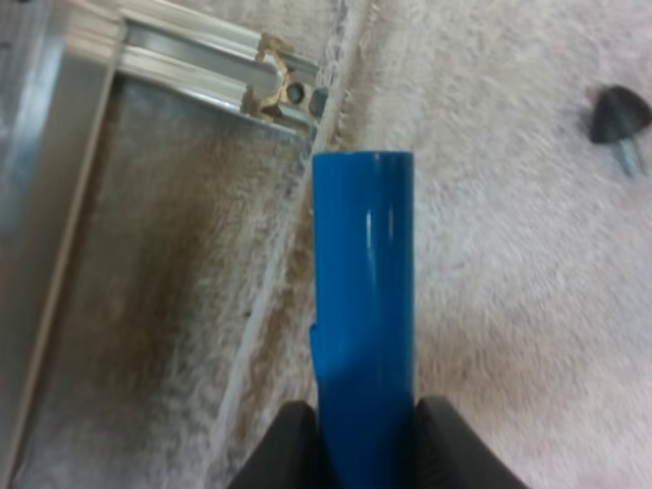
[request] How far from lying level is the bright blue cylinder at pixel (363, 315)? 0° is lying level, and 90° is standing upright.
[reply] 2°
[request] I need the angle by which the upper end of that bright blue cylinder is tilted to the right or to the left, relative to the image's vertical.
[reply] 2° left
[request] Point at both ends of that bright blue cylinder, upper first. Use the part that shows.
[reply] (357, 152) and (370, 488)
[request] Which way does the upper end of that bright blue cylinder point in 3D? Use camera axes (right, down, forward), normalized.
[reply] x=-0.04, y=-1.00, z=-0.07
